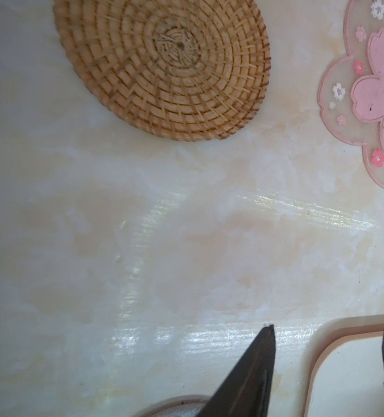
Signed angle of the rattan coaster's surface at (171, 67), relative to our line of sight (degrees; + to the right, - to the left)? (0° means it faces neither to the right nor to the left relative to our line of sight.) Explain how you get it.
Normal (right, down, forward): (-0.10, 0.14, -0.99)
Result: -8
